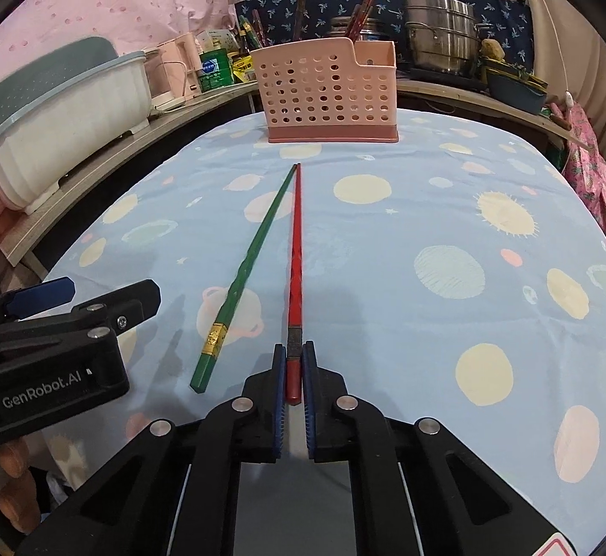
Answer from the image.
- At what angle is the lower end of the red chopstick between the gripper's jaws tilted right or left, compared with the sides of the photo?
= Left by 1°.
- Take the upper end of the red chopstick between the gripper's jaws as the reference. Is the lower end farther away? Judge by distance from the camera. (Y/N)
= N
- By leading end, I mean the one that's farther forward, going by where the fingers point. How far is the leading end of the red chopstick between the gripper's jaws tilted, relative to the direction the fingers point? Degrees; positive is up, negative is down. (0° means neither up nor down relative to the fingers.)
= 34
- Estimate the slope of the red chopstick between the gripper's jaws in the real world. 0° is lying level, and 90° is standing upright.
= 2°.
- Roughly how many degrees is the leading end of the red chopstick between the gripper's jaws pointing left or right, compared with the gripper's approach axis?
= Right by 1°.
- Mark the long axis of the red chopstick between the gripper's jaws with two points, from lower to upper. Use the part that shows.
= [292, 405] and [298, 163]
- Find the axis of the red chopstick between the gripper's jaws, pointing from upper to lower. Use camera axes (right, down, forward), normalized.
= (0.00, 0.73, -0.69)
